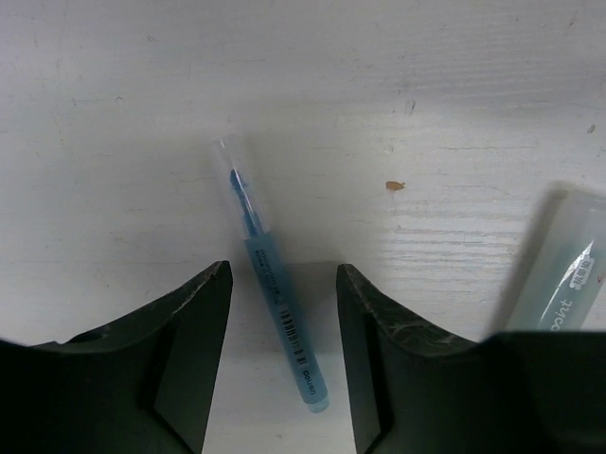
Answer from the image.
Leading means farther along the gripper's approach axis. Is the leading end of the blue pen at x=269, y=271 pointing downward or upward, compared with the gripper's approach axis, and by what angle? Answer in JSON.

{"direction": "up", "degrees": 47}

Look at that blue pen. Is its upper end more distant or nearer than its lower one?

Nearer.

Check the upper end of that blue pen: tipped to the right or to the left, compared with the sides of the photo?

Left.

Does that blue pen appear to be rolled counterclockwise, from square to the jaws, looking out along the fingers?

Yes.

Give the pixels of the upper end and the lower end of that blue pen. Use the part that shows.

x=219, y=139 and x=322, y=410

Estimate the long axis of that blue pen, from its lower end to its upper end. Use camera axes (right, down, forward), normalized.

[-0.34, -0.93, -0.11]

